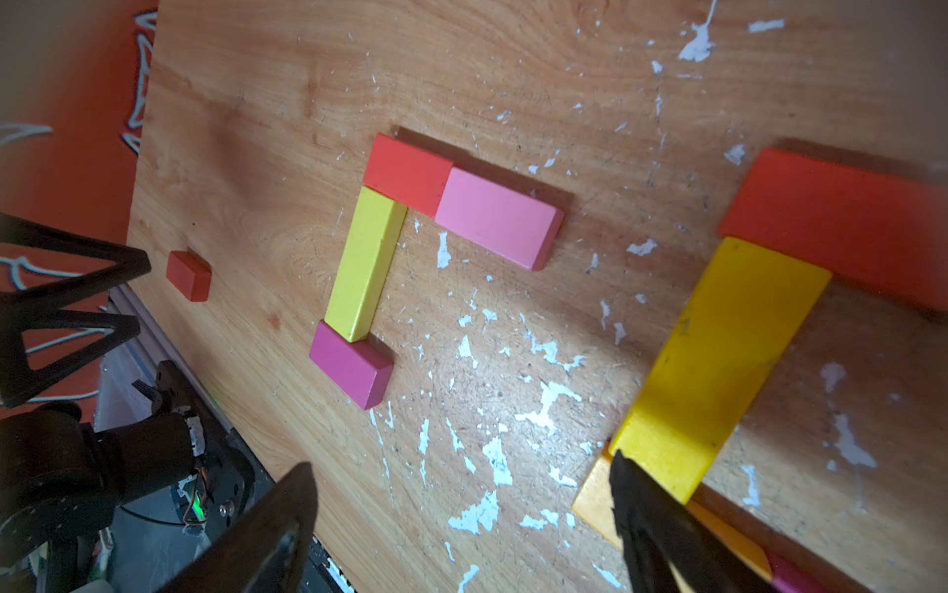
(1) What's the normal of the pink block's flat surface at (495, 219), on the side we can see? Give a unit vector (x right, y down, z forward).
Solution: (-0.48, 0.04, -0.88)
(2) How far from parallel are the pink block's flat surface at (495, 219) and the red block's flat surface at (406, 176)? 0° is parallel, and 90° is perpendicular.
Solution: 0°
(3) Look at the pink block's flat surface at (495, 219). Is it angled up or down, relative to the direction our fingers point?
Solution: Up
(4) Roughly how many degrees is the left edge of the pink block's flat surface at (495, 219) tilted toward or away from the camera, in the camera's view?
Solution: Away by 25°
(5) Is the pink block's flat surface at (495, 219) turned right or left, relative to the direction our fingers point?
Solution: Left
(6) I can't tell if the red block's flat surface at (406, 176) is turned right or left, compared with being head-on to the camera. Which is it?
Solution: Left
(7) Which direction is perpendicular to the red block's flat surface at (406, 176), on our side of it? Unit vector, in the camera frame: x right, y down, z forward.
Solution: (-0.48, 0.04, -0.88)
